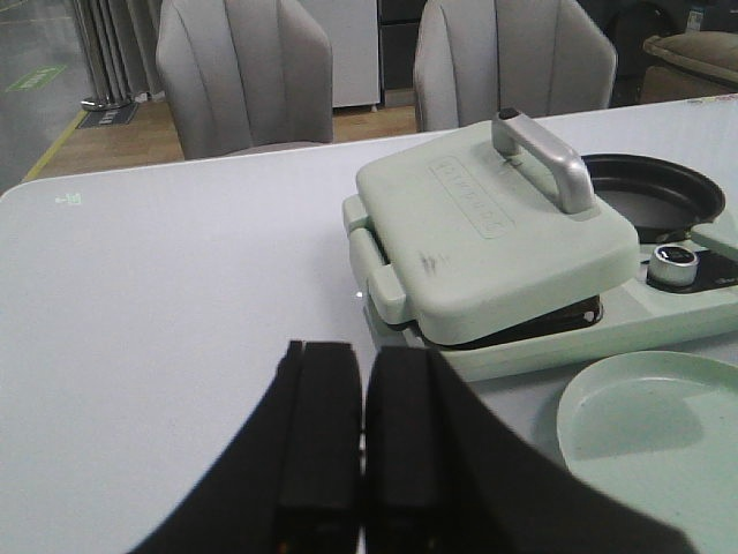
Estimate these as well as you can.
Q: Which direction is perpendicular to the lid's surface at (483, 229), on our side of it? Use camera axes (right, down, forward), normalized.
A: (-0.28, -0.74, -0.61)
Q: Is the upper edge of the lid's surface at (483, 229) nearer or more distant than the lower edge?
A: more distant
